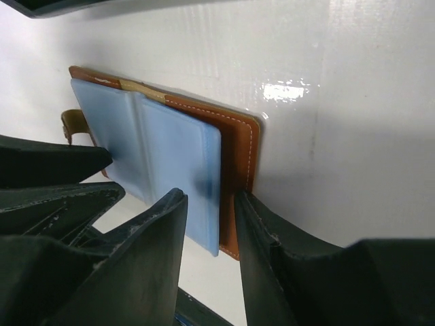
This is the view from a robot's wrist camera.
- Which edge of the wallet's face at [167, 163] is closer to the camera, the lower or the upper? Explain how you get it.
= Normal (right, down, forward): x=-0.65, y=0.42, z=-0.63
Result: upper
